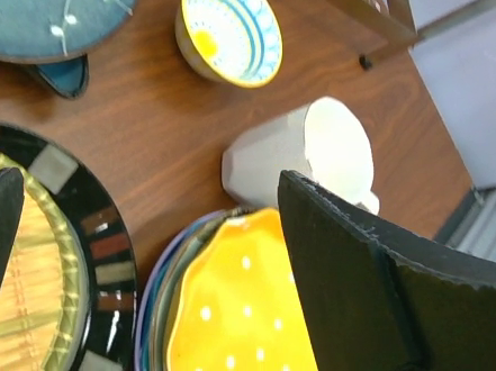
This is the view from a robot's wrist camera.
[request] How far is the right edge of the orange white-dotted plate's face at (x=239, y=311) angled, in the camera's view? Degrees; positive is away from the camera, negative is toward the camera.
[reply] 42
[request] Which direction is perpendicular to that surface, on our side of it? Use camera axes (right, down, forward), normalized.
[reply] [0.69, -0.18, -0.70]
